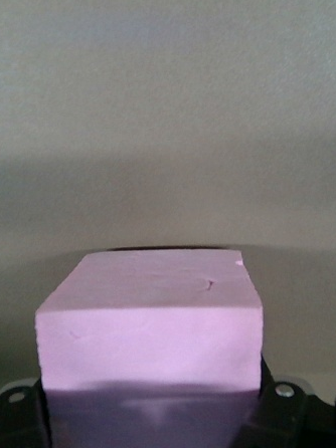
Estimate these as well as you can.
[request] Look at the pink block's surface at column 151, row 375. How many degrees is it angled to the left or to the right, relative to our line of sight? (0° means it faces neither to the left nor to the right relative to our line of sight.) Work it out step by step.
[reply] Normal (right, down, forward): (-0.05, 0.23, -0.97)
Result: To the left by 6°
